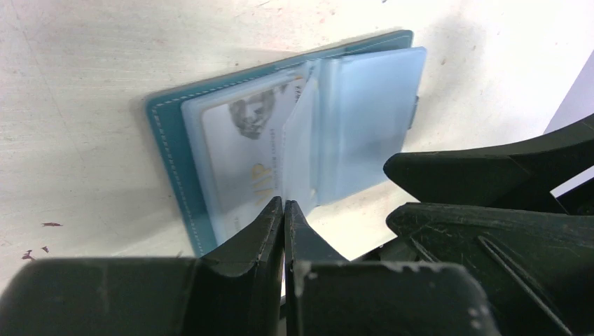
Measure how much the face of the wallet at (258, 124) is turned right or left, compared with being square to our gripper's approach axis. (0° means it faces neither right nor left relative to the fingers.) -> 34 degrees right
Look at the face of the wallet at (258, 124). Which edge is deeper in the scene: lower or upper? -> lower
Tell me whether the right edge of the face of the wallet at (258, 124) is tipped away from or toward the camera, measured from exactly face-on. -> away
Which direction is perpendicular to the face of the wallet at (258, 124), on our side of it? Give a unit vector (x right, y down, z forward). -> (0.54, 0.46, -0.71)
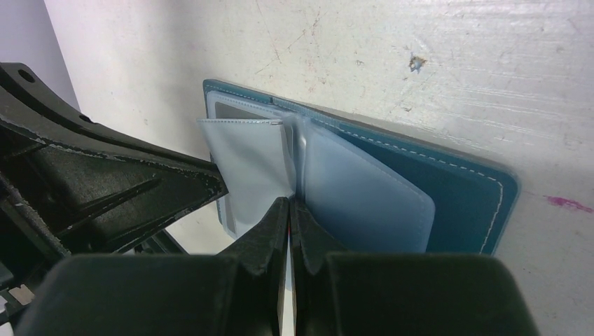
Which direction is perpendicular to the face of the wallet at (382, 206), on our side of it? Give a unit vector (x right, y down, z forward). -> (-0.64, 0.28, -0.72)
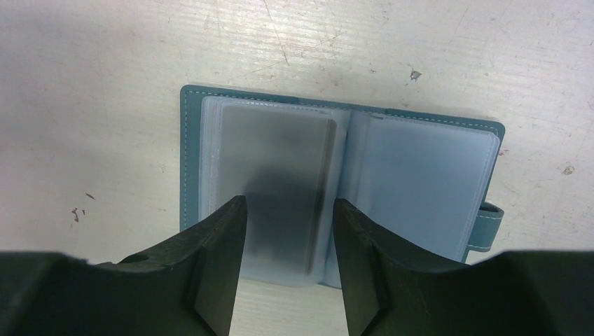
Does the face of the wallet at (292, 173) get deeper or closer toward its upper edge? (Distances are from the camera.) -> closer
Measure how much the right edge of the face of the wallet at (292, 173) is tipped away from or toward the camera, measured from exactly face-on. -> 7 degrees toward
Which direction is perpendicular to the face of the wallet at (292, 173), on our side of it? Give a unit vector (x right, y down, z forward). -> (-0.10, 0.27, -0.96)
